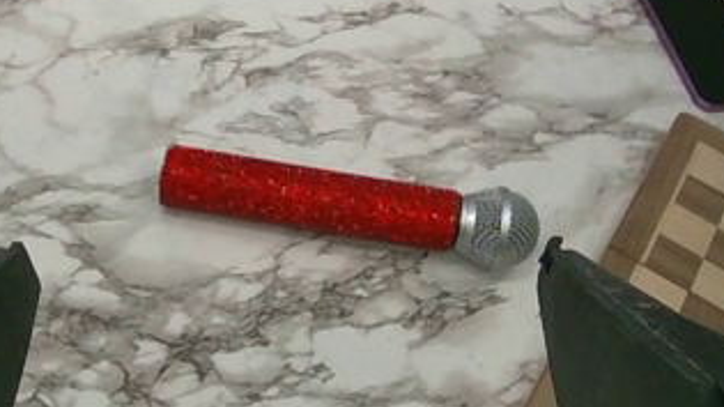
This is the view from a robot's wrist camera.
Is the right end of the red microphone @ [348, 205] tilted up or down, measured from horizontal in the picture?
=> down
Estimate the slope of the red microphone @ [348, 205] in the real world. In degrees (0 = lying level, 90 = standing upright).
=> 2 degrees
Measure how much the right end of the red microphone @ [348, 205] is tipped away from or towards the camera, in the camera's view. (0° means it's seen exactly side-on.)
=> 0 degrees
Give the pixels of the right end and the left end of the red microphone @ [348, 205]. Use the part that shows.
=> [538, 238] and [161, 173]
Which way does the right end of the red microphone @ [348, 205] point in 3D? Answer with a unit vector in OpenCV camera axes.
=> x=0.99, y=0.17, z=0.02
